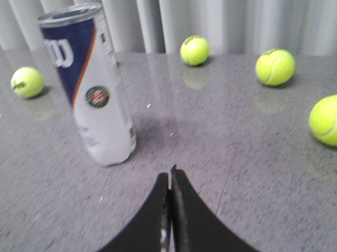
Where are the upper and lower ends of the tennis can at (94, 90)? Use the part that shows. (65, 7) and (119, 163)
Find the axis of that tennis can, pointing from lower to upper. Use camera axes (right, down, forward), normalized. (-0.12, -0.77, -0.63)
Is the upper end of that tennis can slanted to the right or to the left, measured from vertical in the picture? To the left.
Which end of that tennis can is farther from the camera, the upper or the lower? The lower end.
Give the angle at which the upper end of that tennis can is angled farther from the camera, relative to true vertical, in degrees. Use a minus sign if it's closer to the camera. -4
